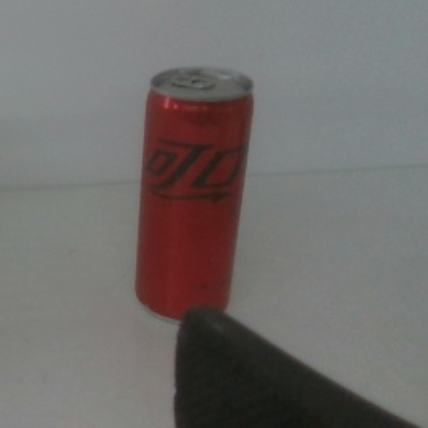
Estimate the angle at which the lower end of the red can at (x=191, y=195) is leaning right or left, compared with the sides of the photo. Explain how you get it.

Ends: lower (x=181, y=320); upper (x=202, y=69)
Result: 5 deg left

